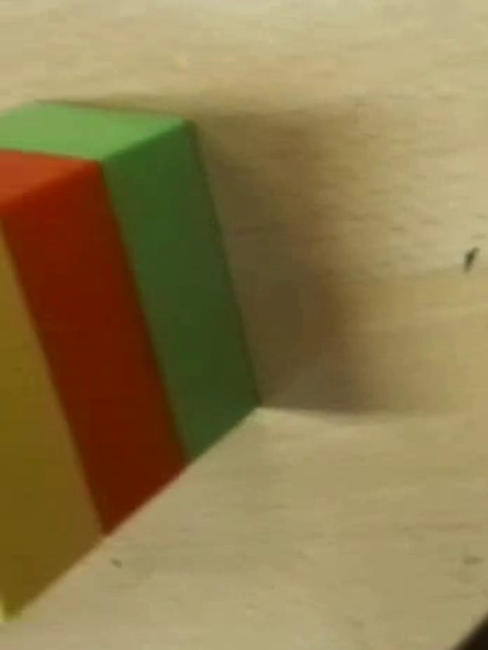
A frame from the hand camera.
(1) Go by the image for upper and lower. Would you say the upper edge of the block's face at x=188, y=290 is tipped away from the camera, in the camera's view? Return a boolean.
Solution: False
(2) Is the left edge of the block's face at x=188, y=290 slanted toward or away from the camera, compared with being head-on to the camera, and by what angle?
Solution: 50° toward the camera.
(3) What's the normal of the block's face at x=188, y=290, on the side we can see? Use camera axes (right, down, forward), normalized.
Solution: (0.78, 0.15, -0.61)
